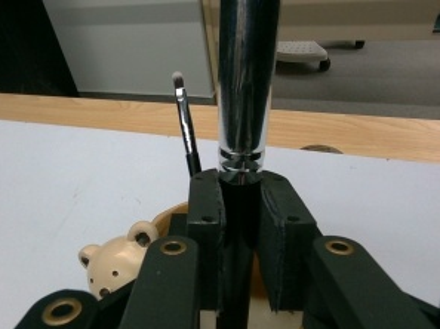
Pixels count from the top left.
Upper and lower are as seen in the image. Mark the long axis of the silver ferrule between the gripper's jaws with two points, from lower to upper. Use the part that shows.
x=237, y=184 and x=251, y=0
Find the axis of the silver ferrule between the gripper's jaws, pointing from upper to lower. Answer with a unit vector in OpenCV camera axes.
[-0.03, 0.84, 0.54]
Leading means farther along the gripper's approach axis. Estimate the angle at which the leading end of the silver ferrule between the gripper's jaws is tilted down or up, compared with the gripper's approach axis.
Down by 73 deg
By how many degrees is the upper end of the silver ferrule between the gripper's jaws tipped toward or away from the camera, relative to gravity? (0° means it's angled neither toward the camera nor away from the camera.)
Away by 7 deg
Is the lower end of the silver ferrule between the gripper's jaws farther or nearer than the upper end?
Farther
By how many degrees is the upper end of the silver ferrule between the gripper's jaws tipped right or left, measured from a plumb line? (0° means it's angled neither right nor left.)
Right by 8 deg
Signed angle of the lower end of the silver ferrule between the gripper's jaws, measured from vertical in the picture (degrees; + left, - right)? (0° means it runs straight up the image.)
4
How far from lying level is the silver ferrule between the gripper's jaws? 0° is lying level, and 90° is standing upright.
80 deg
